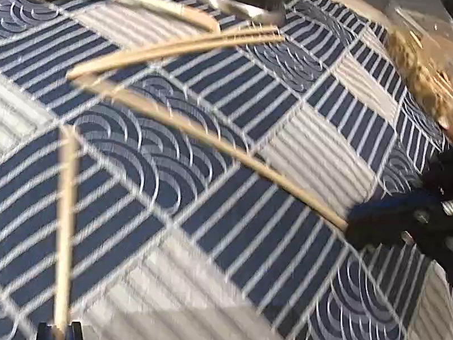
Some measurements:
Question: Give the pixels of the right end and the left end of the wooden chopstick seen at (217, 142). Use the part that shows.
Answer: (346, 228) and (75, 77)

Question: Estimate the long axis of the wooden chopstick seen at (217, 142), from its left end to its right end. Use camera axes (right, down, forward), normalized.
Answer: [0.87, 0.47, 0.13]

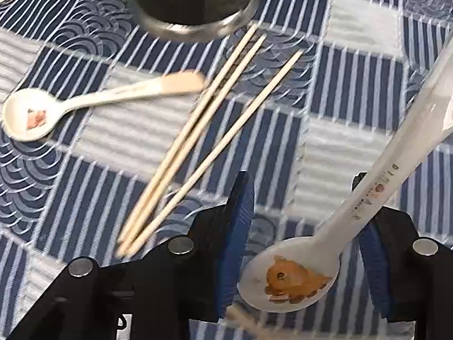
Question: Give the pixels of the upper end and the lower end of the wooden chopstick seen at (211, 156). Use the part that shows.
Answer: (301, 51) and (125, 261)

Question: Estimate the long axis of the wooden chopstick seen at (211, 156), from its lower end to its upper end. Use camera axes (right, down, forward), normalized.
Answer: [0.61, -0.75, 0.27]

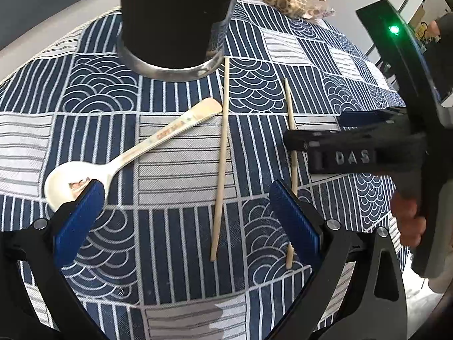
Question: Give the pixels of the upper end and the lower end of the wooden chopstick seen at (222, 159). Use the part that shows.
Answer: (226, 56) and (212, 261)

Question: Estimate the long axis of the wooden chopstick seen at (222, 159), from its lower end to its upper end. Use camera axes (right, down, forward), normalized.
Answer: [0.06, -0.95, 0.30]

